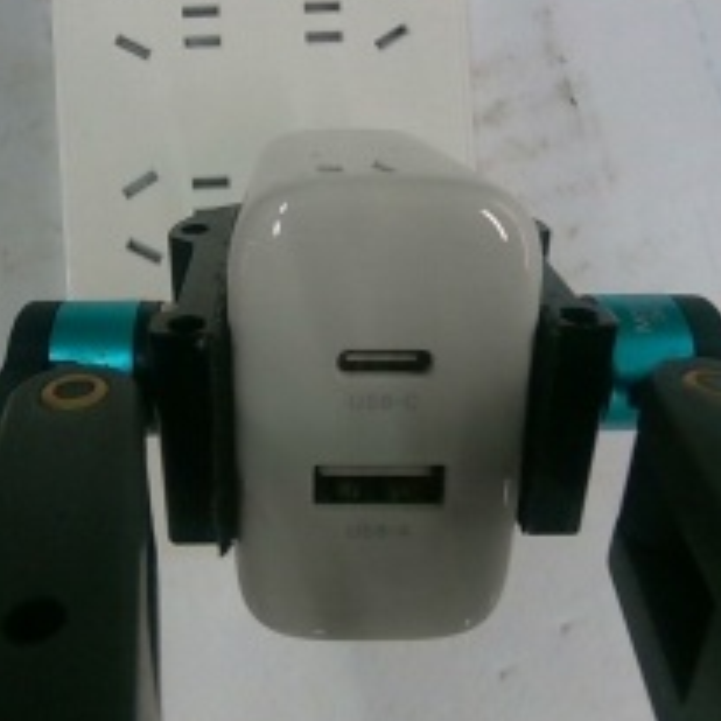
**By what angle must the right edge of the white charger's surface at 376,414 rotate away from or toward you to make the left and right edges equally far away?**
Turn it toward me by 5 degrees.

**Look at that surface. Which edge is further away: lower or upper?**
Lower.

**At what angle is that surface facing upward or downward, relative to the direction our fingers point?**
Up by 2 degrees.

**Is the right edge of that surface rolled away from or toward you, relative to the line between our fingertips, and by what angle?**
Toward by 1 degree.

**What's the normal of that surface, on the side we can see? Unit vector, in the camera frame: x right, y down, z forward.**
(0.07, 0.34, -0.94)

